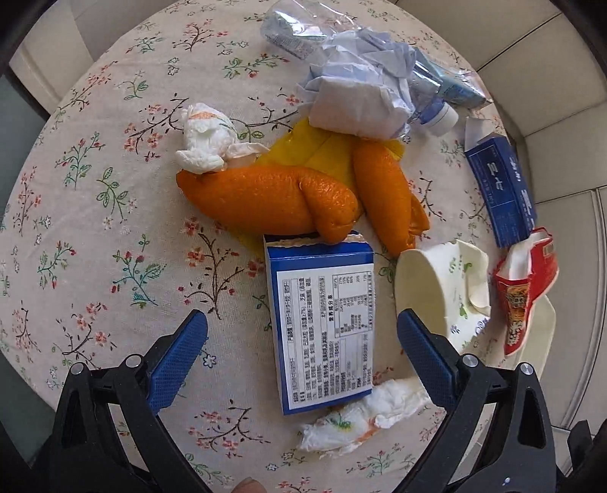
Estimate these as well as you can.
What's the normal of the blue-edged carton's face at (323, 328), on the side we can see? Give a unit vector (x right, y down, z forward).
[0.28, -0.04, -0.96]
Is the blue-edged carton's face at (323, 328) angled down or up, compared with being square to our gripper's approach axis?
Up.
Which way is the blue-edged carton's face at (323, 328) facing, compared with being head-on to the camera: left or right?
Right.
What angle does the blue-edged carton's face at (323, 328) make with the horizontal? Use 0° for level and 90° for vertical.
4 degrees.
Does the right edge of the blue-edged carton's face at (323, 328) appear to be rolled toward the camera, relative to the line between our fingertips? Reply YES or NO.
NO
